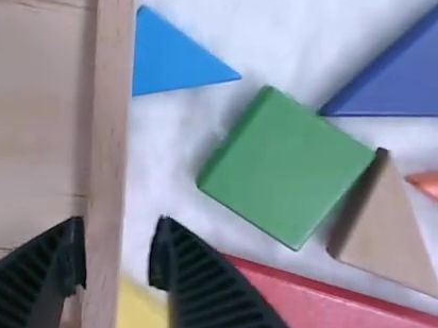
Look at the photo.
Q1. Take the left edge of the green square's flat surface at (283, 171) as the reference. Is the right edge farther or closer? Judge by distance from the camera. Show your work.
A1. Normal (right, down, forward): x=0.17, y=0.17, z=-0.97
Result: farther

